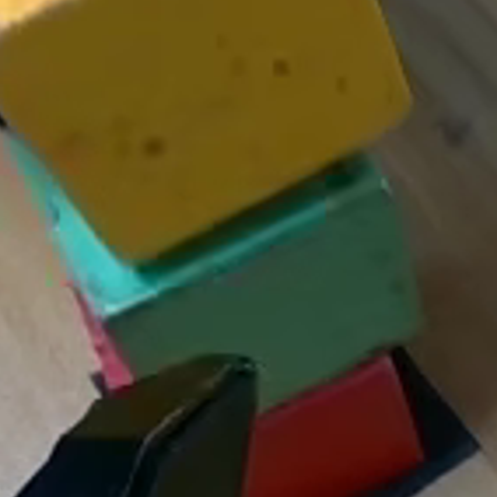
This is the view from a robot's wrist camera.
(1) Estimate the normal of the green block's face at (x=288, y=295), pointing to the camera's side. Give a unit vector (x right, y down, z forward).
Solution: (0.40, 0.69, -0.61)
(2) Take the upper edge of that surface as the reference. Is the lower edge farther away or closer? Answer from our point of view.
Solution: farther away
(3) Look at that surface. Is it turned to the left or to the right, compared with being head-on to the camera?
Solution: right
